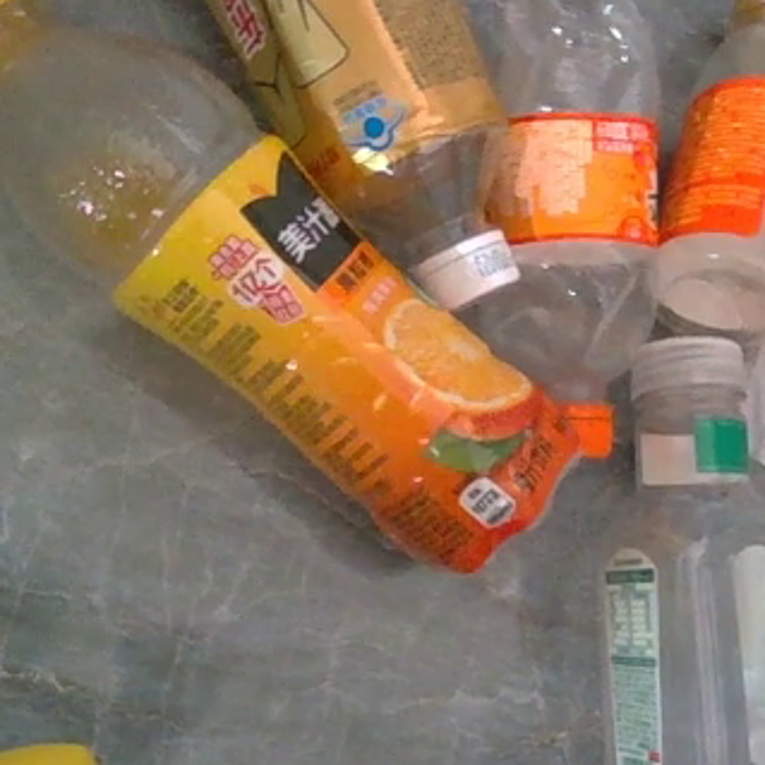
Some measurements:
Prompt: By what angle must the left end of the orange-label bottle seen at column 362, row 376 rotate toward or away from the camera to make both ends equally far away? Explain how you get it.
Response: Ends: left column 182, row 213; right column 528, row 527
Axis, right to left (right, down, forward): [-0.73, -0.68, -0.10]
Result: turn it 5 degrees away from the camera

